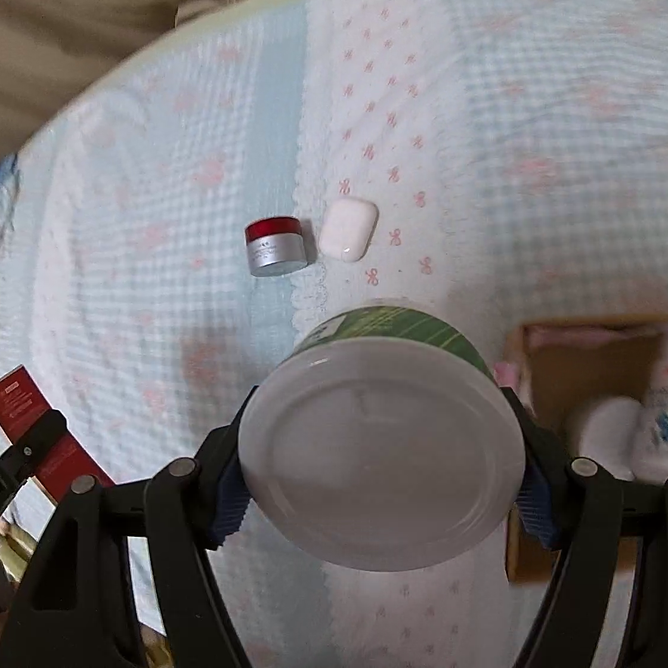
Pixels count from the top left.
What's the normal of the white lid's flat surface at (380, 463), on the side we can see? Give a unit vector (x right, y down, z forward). [-0.22, 0.22, -0.95]
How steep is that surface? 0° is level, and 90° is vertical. 17°.
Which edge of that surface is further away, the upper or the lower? The lower edge.
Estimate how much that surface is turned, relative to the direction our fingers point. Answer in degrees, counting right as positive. -6
